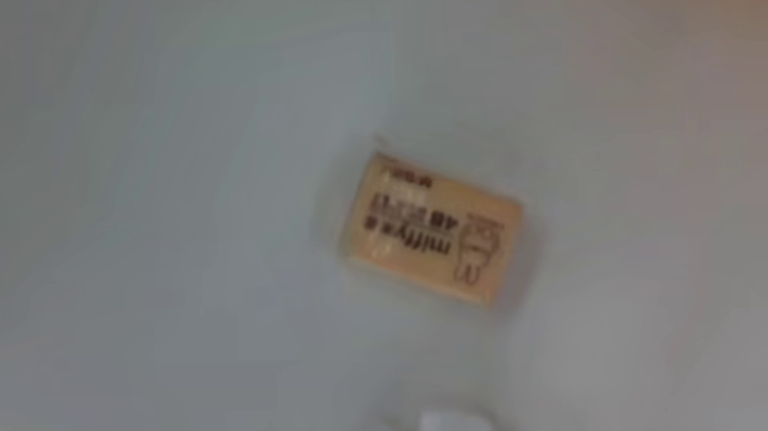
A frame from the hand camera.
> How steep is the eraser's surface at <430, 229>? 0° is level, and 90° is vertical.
0°
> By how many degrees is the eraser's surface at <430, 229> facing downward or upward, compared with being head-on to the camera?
Up by 2°
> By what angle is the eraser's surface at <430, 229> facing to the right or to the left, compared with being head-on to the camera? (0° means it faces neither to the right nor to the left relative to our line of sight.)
Right by 8°
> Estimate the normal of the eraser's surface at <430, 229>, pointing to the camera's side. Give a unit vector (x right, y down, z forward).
x=0.10, y=-0.04, z=-0.99
